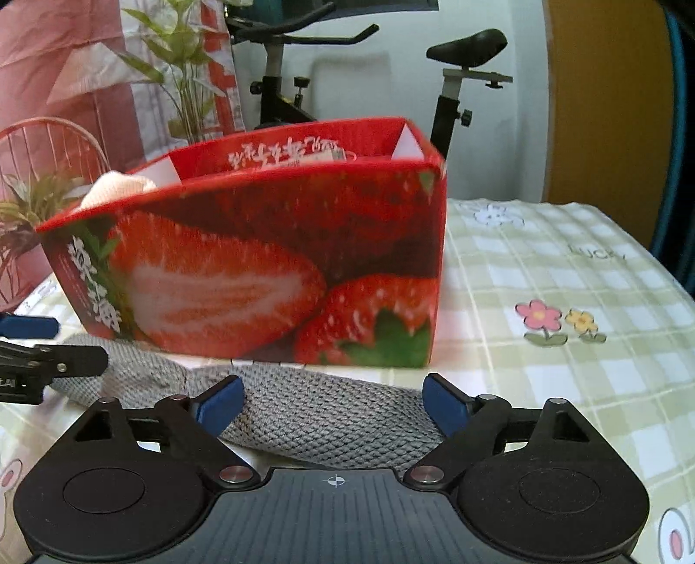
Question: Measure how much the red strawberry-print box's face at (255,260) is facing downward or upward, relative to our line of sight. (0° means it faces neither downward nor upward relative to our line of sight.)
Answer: Downward by 32°.

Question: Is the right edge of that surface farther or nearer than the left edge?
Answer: Nearer.

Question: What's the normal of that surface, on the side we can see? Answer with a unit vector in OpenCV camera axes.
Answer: (-0.12, 0.55, -0.82)

